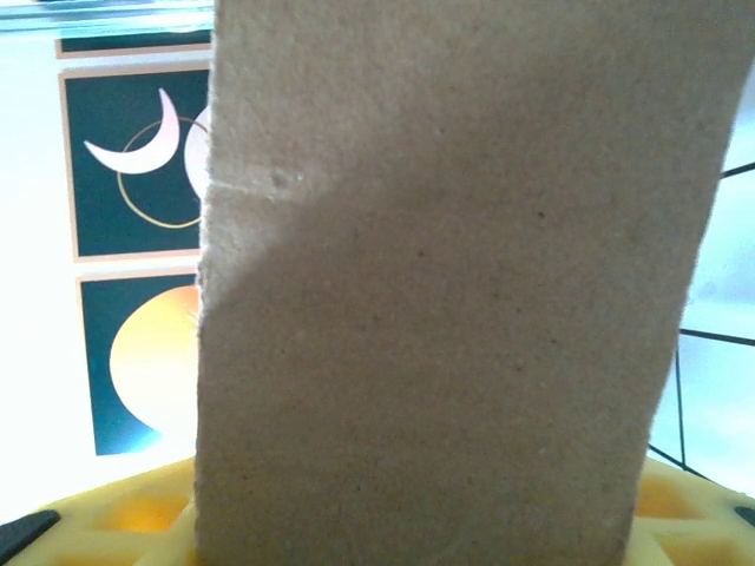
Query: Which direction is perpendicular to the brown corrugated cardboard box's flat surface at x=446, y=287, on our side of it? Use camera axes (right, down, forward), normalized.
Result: [-0.07, 0.06, -1.00]
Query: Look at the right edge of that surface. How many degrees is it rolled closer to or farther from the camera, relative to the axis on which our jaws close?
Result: 3° closer to the camera.
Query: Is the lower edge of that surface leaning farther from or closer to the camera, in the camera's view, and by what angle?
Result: 4° farther from the camera.
